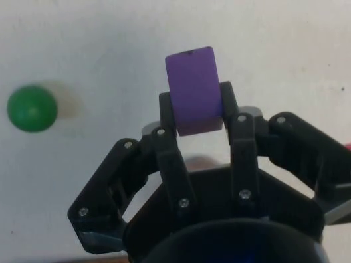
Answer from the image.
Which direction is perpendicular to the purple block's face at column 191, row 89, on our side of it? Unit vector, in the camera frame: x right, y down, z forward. x=-0.09, y=-0.03, z=-1.00
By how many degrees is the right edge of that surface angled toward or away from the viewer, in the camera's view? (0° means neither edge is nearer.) 3 deg toward.
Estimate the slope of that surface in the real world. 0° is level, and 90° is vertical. 36 deg.
